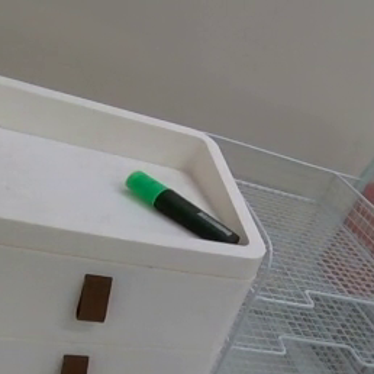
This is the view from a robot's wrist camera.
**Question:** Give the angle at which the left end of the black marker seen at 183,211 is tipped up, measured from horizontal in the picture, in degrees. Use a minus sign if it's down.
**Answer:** 32

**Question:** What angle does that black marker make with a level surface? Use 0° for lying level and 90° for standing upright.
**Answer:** 2 degrees.

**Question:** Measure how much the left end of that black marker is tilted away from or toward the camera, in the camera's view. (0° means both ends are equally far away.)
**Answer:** 19 degrees away.

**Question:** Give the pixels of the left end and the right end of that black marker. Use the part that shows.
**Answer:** 128,177 and 236,245

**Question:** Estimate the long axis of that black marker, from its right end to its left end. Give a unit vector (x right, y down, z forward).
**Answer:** (-0.81, -0.48, 0.34)

